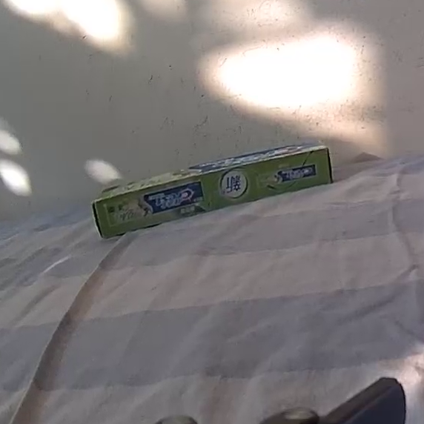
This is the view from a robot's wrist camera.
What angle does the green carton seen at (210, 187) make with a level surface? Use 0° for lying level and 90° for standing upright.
1°

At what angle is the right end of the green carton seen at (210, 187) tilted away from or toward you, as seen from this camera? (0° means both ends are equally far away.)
toward by 3°

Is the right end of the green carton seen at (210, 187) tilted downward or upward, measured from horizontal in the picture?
up

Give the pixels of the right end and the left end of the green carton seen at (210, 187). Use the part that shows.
(331, 159) and (93, 220)

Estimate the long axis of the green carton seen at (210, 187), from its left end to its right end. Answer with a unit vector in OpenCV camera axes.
(0.97, -0.23, -0.06)

